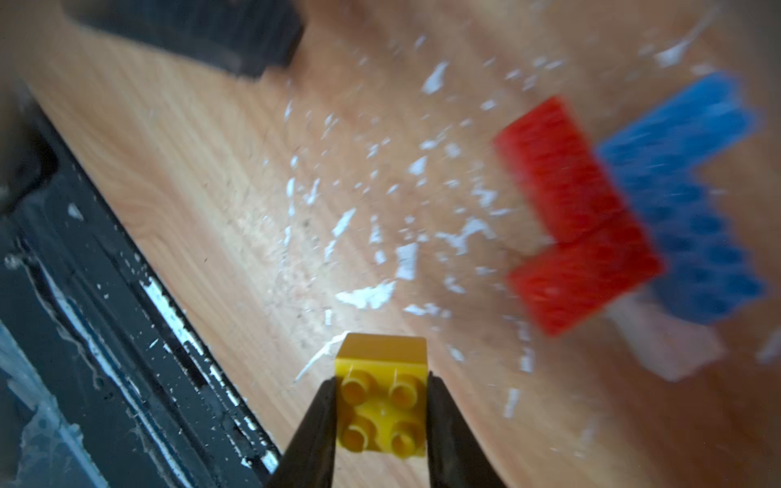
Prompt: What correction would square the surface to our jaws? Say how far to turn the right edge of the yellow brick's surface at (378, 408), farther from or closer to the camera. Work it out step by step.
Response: Normal (right, down, forward): [-0.05, 0.02, -1.00]
Line between the fingertips: [1.00, 0.01, 0.02]
Result: Turn it 4° farther from the camera.

